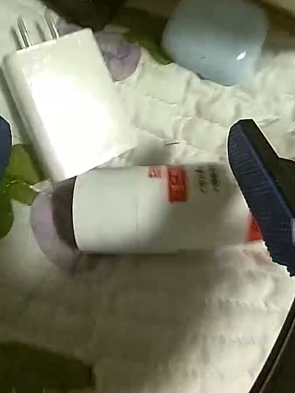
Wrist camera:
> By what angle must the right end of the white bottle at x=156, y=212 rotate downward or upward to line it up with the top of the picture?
Turn it downward by 3°
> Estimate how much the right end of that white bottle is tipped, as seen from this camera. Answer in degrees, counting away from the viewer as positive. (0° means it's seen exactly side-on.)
-2
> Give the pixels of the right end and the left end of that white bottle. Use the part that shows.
x=259, y=202 and x=52, y=212
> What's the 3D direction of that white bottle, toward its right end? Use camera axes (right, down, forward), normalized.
(1.00, -0.04, -0.06)
